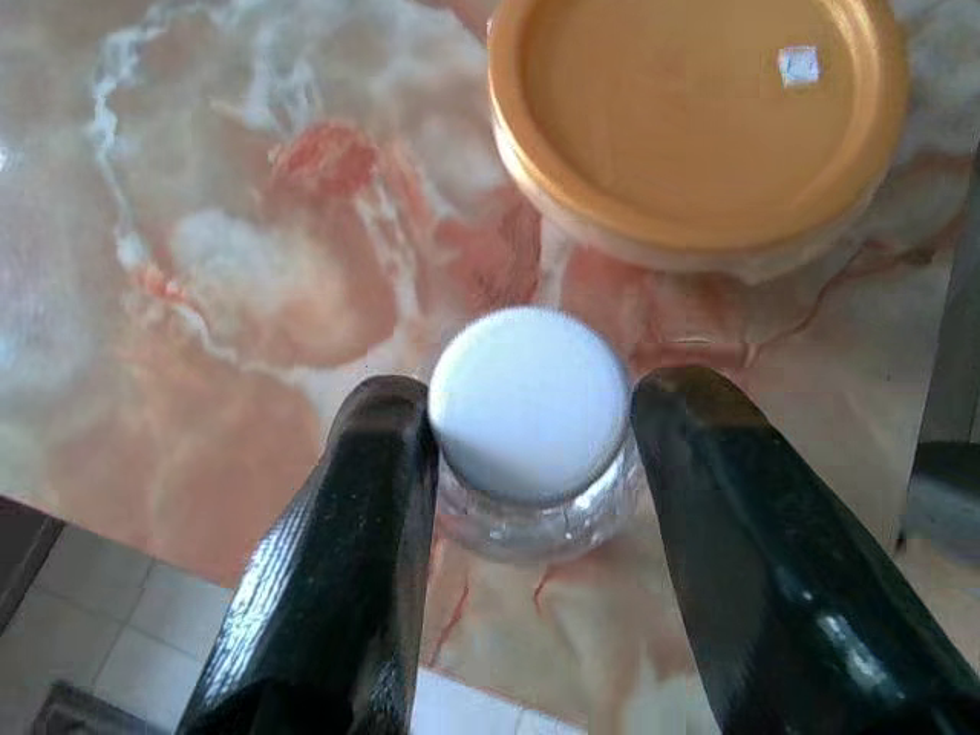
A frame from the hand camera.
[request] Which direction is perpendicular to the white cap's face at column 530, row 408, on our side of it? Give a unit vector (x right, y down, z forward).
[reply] x=-0.03, y=-0.36, z=-0.93
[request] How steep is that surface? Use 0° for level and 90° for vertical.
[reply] 8°
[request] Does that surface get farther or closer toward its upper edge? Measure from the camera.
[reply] farther
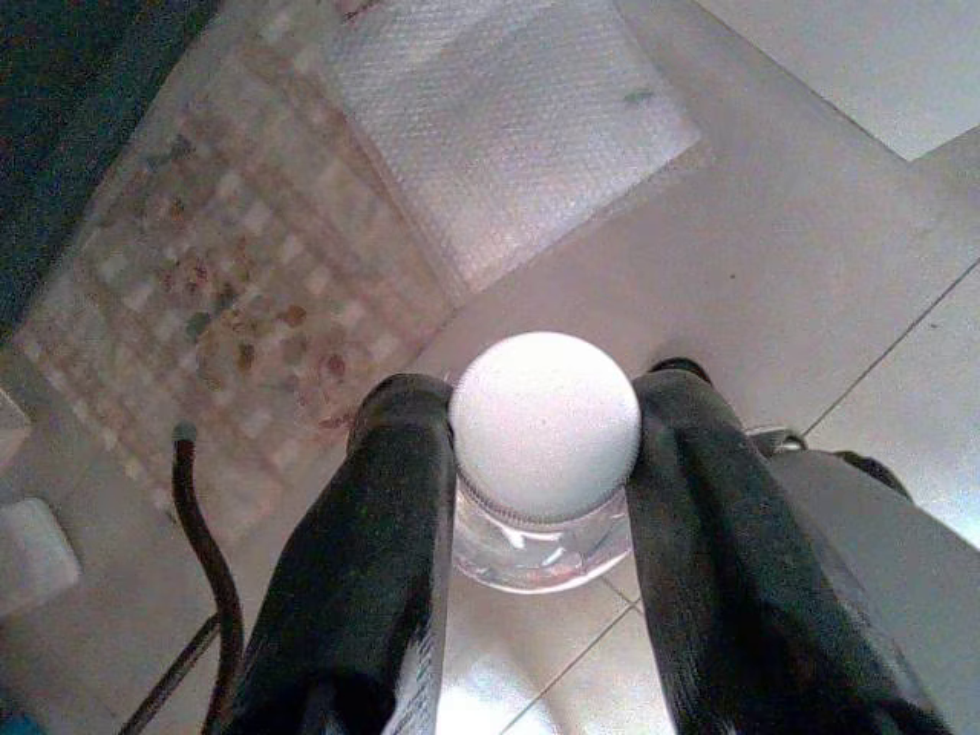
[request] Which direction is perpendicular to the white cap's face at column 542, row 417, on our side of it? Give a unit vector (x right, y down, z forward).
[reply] x=-0.08, y=-0.24, z=-0.97
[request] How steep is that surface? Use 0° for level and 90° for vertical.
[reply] 22°
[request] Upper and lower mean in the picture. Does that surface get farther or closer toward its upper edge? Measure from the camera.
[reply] farther
